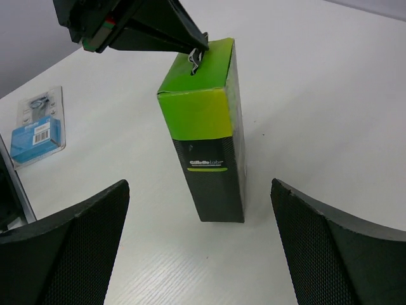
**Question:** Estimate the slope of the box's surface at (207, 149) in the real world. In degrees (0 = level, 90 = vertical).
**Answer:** 77 degrees.

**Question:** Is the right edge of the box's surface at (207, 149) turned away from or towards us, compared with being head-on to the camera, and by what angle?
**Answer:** 10 degrees towards.

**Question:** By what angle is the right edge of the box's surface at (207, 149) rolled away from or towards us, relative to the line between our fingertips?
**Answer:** 8 degrees towards.

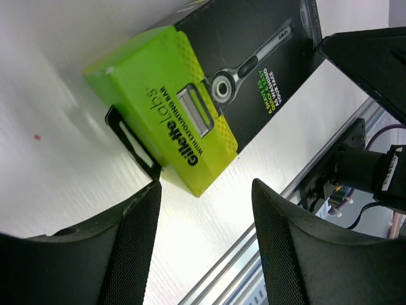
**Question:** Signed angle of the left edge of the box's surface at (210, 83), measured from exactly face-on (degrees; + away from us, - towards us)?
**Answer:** -39

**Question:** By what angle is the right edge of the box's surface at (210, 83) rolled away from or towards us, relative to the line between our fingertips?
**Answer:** 38 degrees away.

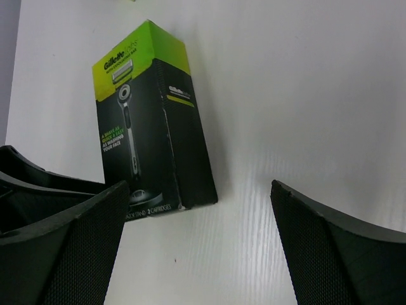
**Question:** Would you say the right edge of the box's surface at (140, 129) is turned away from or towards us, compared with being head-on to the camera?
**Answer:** Towards.

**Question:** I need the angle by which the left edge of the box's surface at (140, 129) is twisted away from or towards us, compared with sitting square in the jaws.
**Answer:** 35 degrees away.

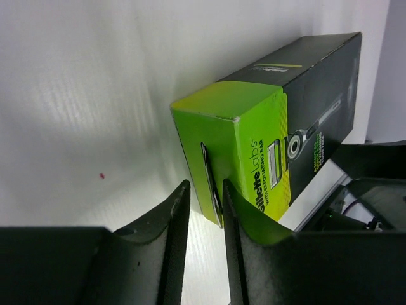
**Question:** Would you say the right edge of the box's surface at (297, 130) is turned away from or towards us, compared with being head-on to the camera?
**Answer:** Away.

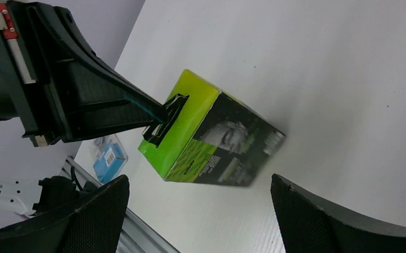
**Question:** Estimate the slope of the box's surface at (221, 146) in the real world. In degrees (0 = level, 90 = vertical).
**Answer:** 82 degrees.

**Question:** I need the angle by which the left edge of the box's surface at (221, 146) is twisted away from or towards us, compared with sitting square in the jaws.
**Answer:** 38 degrees towards.

